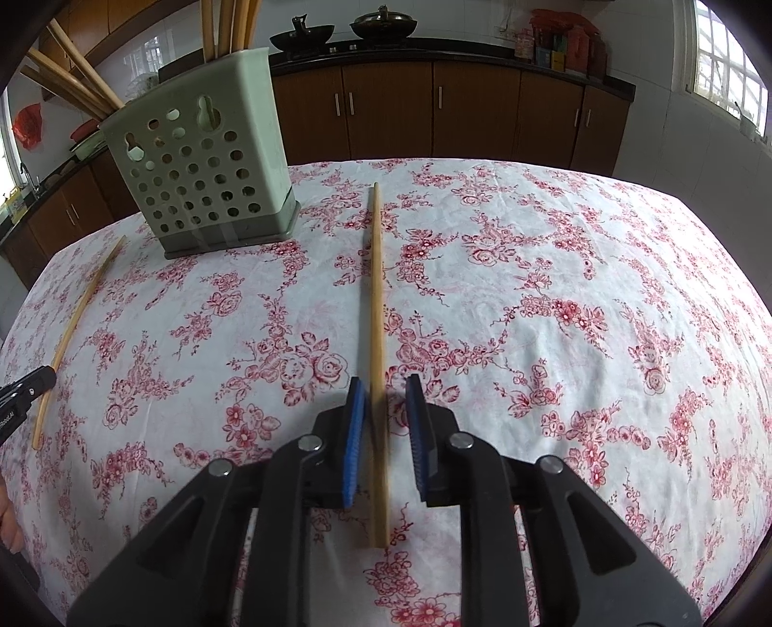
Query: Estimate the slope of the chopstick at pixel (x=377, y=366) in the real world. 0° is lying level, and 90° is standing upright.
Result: 0 degrees
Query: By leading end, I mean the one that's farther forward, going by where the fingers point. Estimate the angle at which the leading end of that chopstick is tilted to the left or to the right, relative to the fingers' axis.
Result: 2 degrees left
